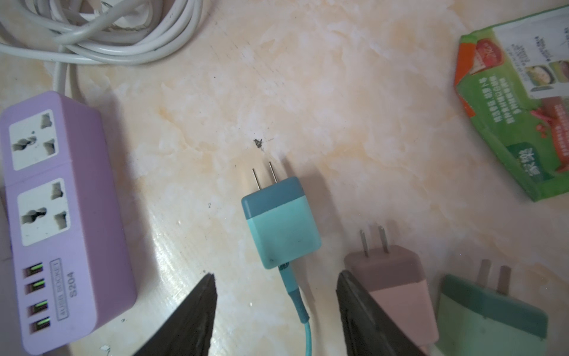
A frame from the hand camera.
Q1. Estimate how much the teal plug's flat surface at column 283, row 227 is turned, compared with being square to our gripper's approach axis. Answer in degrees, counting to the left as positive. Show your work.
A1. Normal (right, down, forward): [0.02, -0.07, -1.00]
Fingers: [-0.05, -0.49, 0.87]
Result: 2

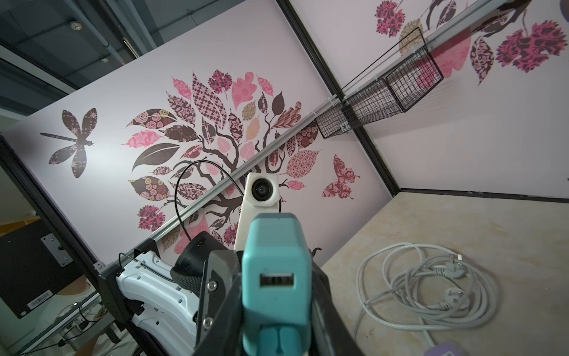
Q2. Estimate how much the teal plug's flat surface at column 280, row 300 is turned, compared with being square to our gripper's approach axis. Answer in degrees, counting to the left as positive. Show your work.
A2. Normal (right, down, forward): [0.06, 0.06, -1.00]
Fingers: [-0.05, -0.49, 0.87]
Result: -1

